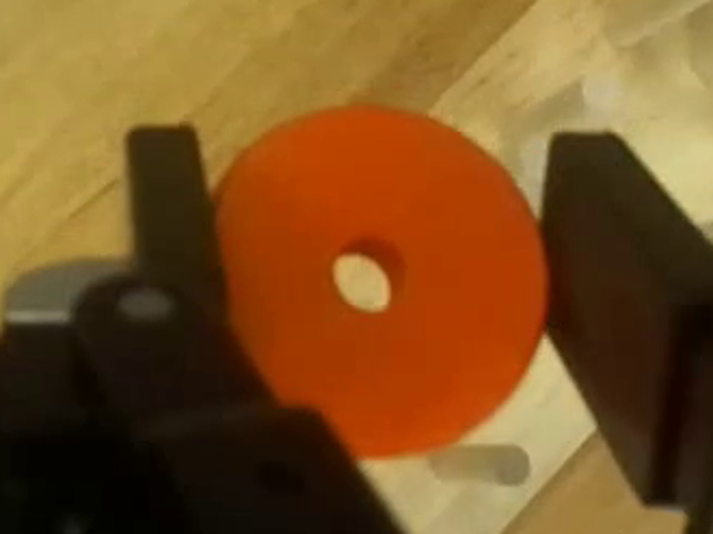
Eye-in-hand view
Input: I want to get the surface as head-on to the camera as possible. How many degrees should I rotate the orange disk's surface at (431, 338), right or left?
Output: Turn it 11 degrees left.
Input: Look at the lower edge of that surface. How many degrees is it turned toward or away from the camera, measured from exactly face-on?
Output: 5 degrees toward the camera.
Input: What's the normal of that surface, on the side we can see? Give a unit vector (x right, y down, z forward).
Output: (0.15, -0.13, -0.98)
